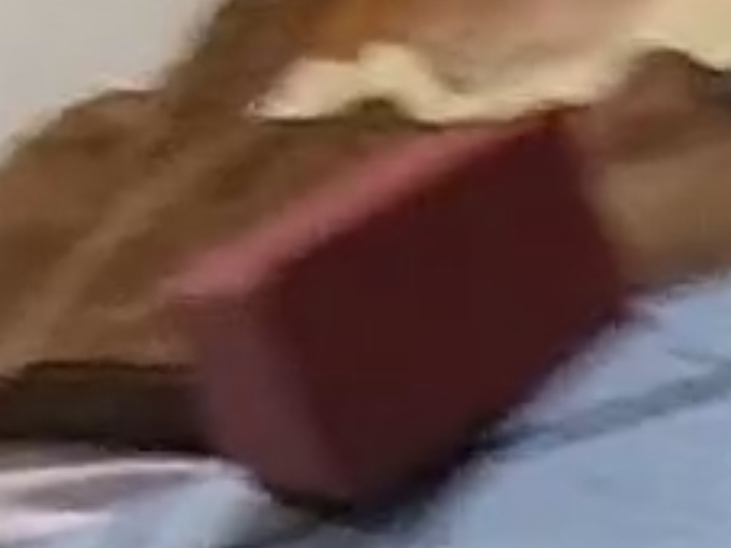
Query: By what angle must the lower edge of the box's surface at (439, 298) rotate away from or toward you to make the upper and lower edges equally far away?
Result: turn it 1° away from me
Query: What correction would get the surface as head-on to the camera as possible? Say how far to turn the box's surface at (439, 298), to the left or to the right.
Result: turn it 21° left
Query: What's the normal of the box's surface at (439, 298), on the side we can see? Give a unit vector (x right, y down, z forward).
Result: (0.32, -0.03, -0.95)
